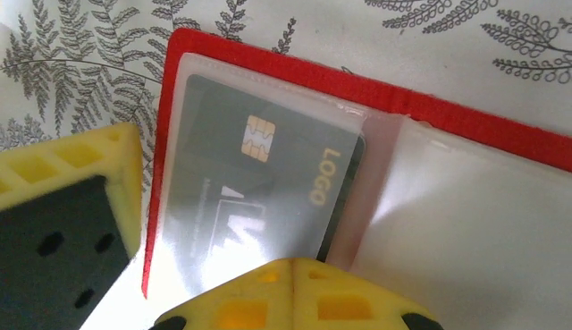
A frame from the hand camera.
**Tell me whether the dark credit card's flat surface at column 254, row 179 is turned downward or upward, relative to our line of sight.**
down

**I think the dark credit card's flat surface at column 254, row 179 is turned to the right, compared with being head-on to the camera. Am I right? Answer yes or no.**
no

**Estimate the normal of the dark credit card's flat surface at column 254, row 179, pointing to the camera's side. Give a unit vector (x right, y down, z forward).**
x=-0.47, y=0.21, z=-0.86

